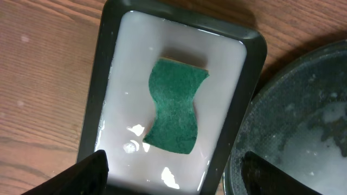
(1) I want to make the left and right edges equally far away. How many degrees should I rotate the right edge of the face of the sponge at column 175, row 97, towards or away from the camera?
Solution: Turn it 2° towards the camera
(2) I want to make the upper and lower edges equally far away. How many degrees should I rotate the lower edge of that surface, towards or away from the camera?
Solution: Turn it 16° towards the camera
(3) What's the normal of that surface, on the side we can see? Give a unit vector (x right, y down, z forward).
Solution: x=0.02, y=0.27, z=-0.96
